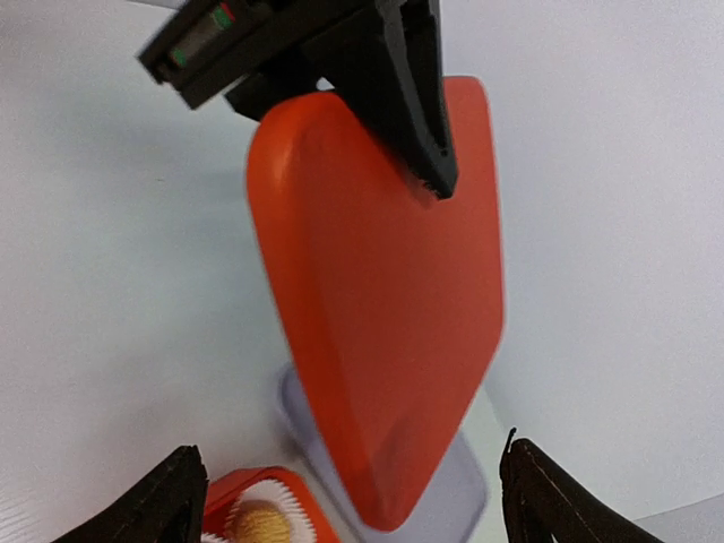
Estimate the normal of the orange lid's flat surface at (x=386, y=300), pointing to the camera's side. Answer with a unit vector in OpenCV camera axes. x=0.83, y=0.06, z=-0.56
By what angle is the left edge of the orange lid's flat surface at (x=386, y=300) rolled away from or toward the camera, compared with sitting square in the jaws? 54 degrees toward
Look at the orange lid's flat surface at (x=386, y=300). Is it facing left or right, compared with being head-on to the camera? right
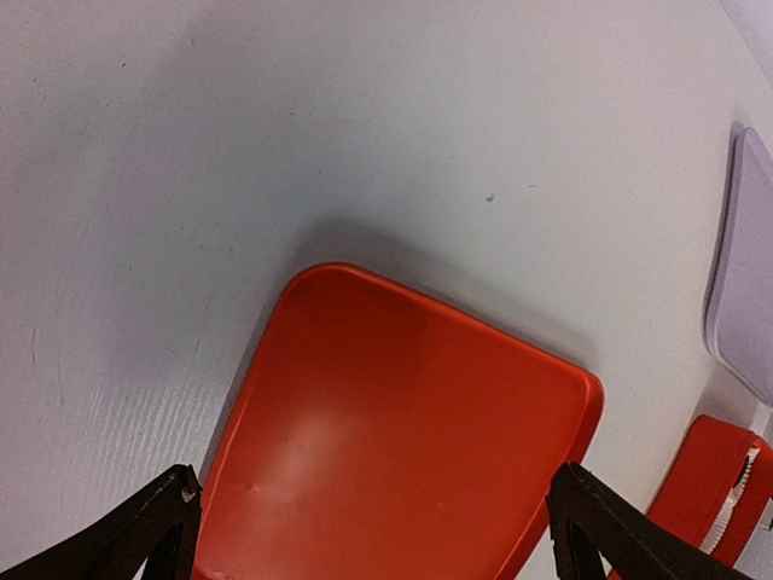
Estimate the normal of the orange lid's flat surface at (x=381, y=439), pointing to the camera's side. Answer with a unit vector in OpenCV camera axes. x=0.31, y=0.09, z=-0.95
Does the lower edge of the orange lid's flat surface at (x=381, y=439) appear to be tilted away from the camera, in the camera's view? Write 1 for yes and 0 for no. 1
